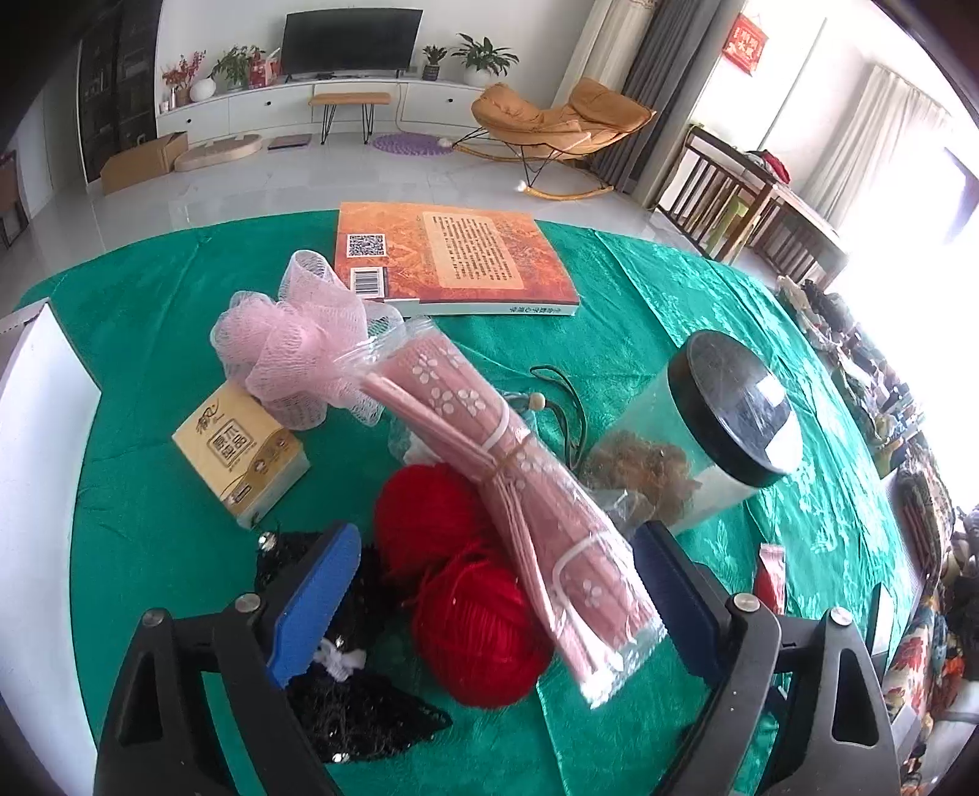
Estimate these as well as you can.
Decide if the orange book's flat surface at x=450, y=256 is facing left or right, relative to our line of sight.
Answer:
Right
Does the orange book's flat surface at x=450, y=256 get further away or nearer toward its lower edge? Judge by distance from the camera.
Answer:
Nearer
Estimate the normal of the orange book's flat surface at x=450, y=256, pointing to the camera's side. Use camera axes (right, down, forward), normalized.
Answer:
(0.26, -0.52, -0.81)
